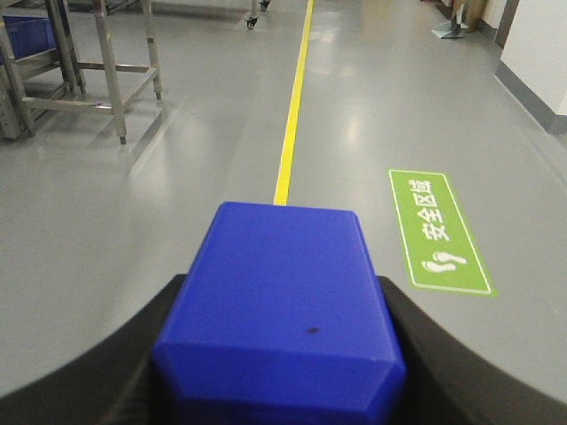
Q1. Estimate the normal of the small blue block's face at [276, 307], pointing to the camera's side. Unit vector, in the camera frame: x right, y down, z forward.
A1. [0.04, -0.93, -0.37]

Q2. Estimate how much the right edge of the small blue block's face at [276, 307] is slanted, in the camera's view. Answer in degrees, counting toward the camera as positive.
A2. -3

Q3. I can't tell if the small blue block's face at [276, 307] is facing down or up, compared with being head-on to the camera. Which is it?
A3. Up.

